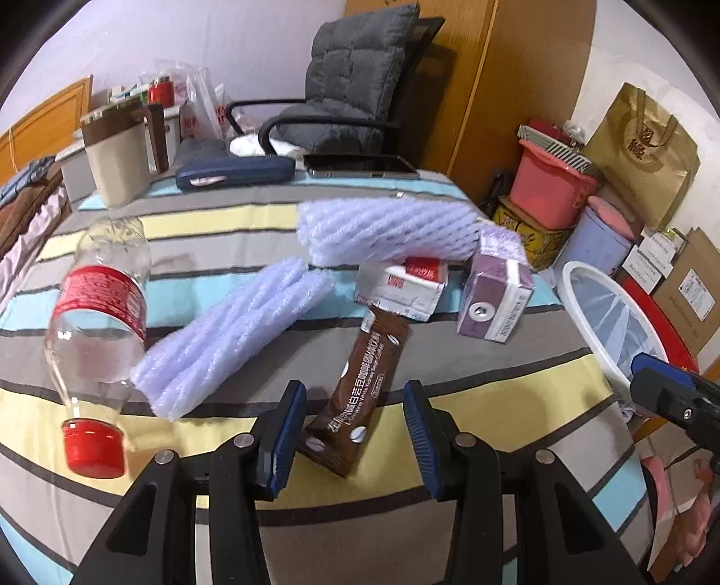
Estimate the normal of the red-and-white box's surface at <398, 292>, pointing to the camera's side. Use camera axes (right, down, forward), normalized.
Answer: x=-0.29, y=0.63, z=-0.72
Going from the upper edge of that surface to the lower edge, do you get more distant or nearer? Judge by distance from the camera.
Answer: more distant
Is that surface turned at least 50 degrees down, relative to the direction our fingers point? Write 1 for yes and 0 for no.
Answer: 0
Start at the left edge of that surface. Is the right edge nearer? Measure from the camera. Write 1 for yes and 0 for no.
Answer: 1
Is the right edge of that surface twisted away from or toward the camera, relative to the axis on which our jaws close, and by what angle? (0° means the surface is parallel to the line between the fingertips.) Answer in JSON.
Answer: {"direction": "toward", "degrees": 18}
